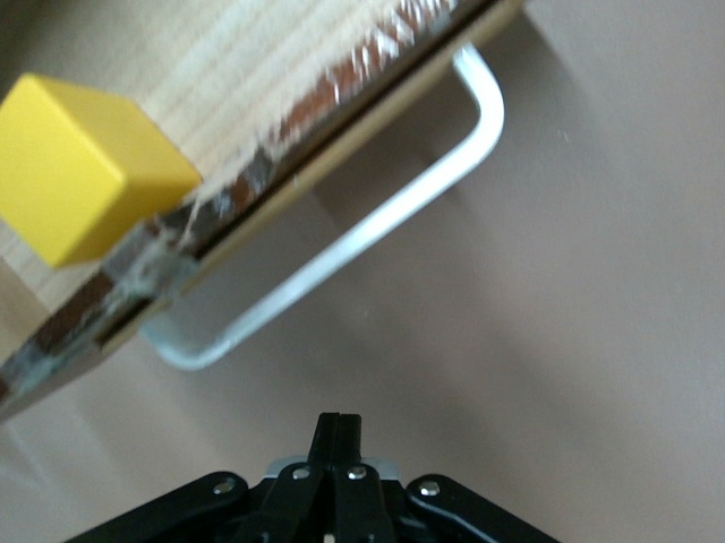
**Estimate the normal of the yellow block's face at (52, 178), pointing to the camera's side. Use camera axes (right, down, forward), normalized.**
(-0.17, 0.20, -0.96)

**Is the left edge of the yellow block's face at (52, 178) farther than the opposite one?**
Yes.

